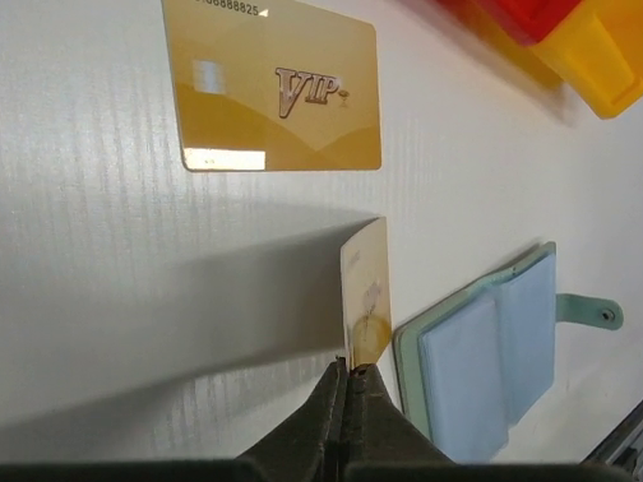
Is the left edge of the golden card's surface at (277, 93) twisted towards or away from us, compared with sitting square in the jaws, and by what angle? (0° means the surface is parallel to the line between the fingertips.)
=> 49° towards
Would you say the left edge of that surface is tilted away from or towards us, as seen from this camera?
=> Towards
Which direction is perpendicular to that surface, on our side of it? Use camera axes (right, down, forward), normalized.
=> (0.67, 0.01, -0.74)
